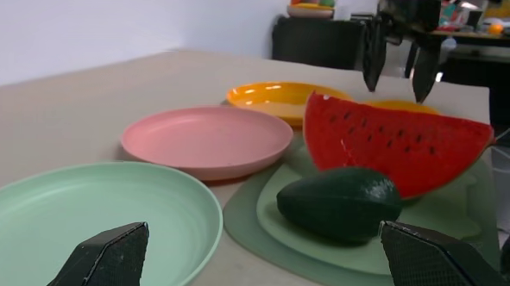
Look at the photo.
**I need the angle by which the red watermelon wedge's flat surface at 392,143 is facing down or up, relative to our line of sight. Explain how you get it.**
Normal (right, down, forward): x=-0.52, y=-0.17, z=-0.84
Result: Up by 10 deg

